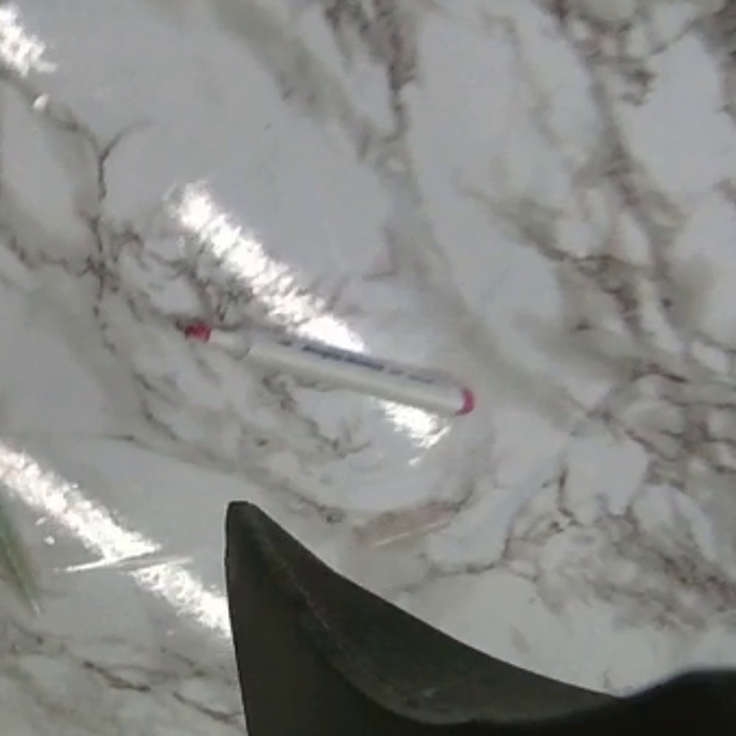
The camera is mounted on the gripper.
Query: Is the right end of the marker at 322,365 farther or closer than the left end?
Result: farther
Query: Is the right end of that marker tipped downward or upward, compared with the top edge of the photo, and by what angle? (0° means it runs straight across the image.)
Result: 13 degrees downward
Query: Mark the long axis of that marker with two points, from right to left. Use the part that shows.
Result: 474,401 and 180,331
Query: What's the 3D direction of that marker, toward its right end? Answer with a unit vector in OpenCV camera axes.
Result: (0.77, 0.20, 0.61)
